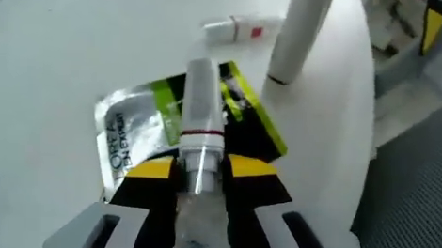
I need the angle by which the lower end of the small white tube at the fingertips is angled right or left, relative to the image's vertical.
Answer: Left by 1°.
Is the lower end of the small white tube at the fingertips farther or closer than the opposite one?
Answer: Closer.
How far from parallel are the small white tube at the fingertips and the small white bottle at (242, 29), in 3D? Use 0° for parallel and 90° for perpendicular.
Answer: 77°.
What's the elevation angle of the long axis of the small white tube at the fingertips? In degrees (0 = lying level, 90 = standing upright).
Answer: 8°.
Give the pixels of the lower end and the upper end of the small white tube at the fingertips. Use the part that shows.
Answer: (200, 194) and (203, 58)
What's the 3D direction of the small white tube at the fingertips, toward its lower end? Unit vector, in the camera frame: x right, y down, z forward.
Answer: (0.05, 0.81, -0.58)
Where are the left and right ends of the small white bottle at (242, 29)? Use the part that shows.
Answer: (203, 34) and (282, 25)
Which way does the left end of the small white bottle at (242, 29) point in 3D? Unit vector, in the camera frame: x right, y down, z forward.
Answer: (-0.96, 0.20, -0.18)
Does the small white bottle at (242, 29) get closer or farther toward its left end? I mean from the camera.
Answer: Closer.
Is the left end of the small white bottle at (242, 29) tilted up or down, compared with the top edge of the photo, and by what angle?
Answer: Down by 7°.
